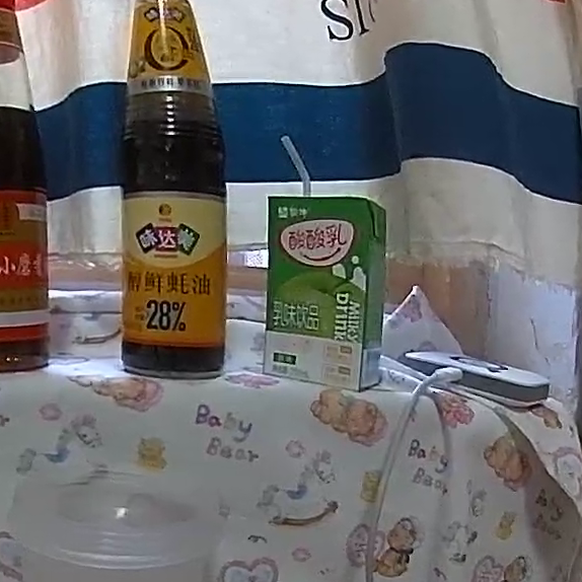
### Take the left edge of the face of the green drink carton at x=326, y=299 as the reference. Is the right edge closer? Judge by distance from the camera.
yes

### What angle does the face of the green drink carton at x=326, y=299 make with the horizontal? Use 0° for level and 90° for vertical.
90°

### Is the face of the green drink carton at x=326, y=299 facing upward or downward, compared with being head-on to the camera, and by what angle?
up by 3°

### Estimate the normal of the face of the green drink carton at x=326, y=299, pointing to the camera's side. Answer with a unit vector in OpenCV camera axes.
(-0.41, -0.05, -0.91)

